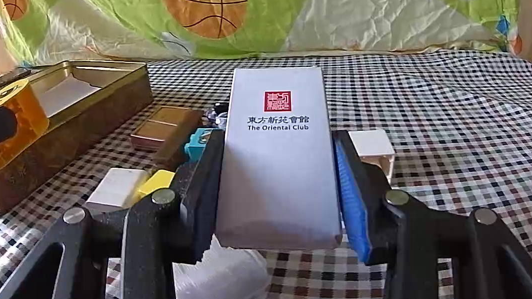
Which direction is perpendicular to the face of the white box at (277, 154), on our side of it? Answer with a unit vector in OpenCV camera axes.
[-0.06, -0.50, -0.86]
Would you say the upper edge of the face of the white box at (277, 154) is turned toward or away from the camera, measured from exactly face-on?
away from the camera
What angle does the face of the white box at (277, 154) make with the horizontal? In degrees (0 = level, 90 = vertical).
27 deg
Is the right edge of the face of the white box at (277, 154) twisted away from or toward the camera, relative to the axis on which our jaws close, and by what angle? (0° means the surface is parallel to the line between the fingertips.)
2 deg toward the camera
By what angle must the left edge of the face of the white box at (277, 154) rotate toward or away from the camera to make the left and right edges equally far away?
turn it 2 deg toward the camera
